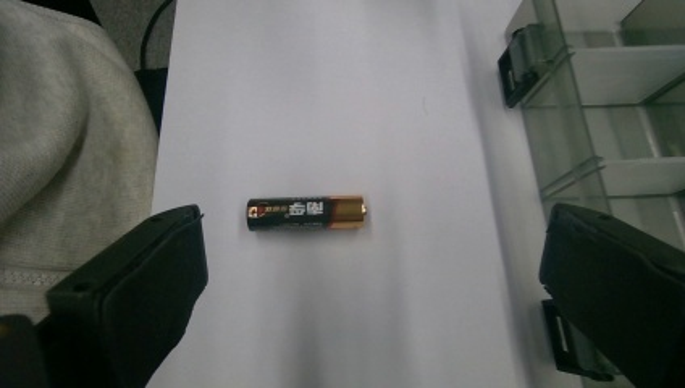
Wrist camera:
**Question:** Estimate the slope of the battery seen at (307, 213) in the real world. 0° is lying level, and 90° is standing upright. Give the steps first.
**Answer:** Ends: right (366, 211); left (246, 215)
Axis, left to right (right, down, forward): [1.00, -0.03, 0.05]
Up: [0.01, -0.31, -0.95]
Result: 1°

